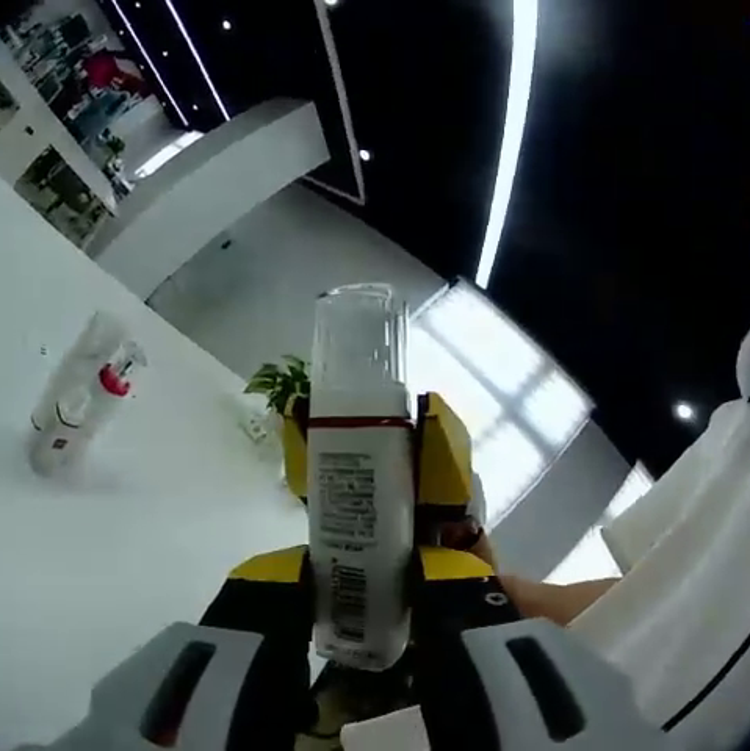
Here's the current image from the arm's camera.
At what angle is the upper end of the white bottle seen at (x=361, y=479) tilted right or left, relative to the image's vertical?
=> 0 degrees
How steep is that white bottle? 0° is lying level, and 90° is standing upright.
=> 42 degrees
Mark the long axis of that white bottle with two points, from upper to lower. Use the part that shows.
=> (x=362, y=283) and (x=359, y=672)
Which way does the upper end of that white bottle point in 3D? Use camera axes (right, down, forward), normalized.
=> [0.00, -0.98, 0.20]
